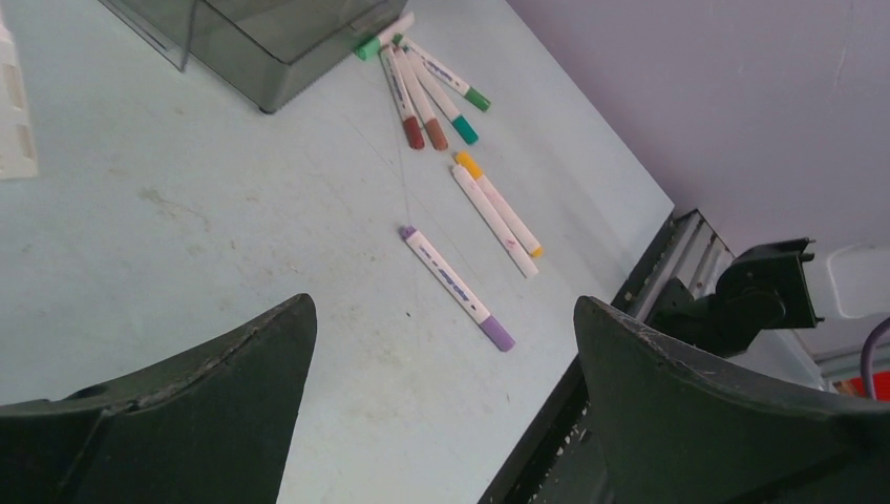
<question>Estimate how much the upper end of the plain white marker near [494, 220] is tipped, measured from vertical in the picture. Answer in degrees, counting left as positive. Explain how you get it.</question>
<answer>Ends: upper [455, 165]; lower [533, 276]
Result: 35</answer>
